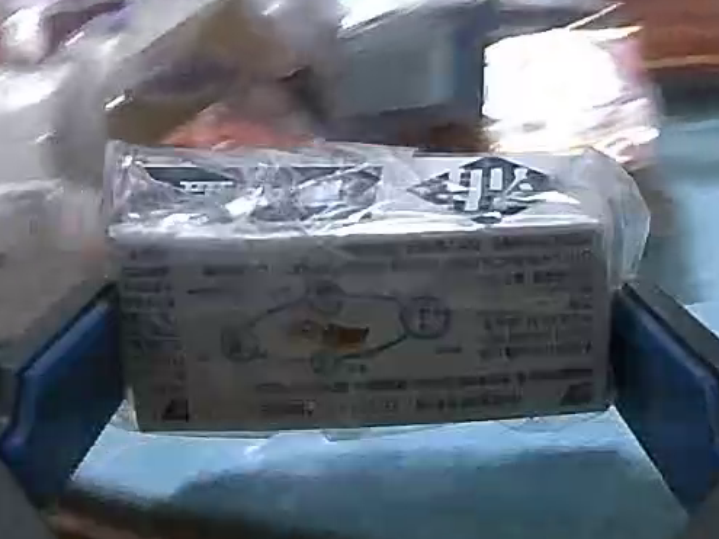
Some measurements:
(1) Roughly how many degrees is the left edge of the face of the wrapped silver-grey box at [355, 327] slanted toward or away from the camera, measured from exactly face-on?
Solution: away from the camera by 3°
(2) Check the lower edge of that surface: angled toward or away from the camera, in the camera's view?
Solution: away from the camera
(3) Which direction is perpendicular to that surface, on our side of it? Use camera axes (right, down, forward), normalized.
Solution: [-0.05, 0.30, -0.95]
